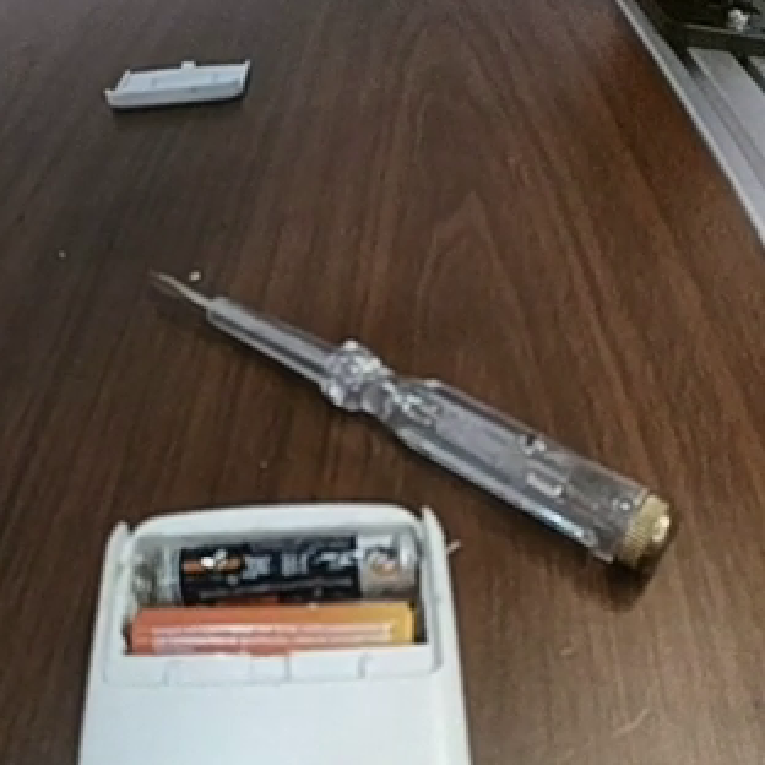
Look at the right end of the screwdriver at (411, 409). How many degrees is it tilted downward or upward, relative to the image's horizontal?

Down by 28°.

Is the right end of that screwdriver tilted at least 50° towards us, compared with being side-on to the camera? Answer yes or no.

No.

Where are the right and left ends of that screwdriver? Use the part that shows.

(665, 548) and (152, 281)

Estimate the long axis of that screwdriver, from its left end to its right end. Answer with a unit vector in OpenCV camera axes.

(0.78, 0.39, -0.48)

